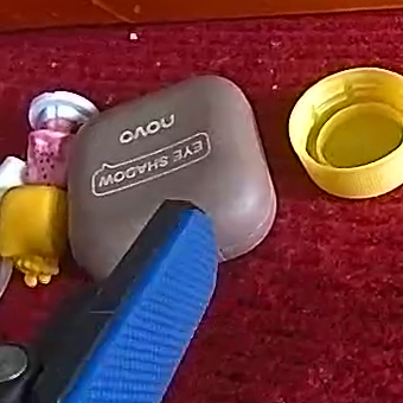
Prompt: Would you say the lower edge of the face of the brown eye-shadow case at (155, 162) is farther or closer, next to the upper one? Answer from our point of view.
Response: closer

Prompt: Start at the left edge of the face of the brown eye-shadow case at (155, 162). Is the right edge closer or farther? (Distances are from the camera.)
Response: closer

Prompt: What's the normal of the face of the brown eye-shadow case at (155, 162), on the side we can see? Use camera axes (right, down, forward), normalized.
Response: [-0.38, -0.57, -0.73]

